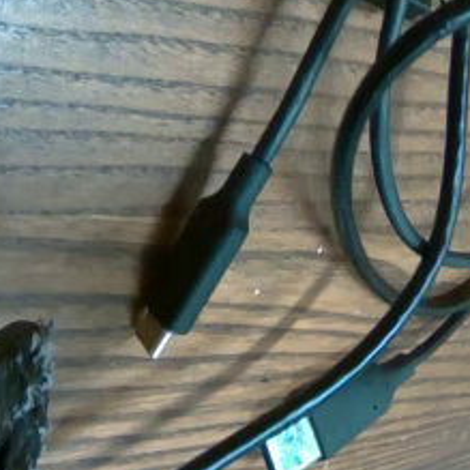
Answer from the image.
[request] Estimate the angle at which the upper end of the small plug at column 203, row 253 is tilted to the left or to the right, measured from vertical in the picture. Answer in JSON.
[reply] {"direction": "right", "degrees": 30}
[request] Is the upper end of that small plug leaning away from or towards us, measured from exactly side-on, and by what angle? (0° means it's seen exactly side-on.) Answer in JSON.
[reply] {"direction": "towards", "degrees": 14}
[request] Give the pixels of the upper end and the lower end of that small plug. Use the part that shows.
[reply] column 258, row 159 and column 145, row 354
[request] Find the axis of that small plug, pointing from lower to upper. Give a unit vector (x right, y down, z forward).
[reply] (0.49, -0.85, -0.20)
